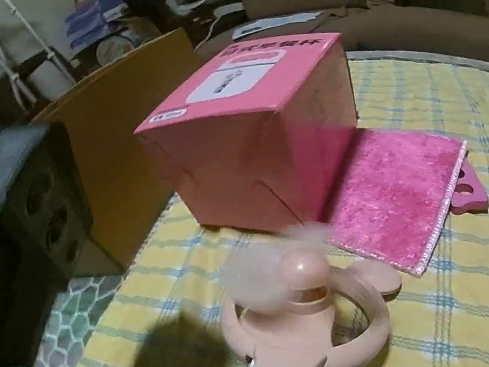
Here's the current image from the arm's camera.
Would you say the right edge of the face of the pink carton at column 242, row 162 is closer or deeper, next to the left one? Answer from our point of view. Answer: closer
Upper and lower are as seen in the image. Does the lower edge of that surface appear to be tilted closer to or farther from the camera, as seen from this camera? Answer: farther
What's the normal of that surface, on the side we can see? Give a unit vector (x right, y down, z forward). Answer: (-0.37, 0.67, -0.64)
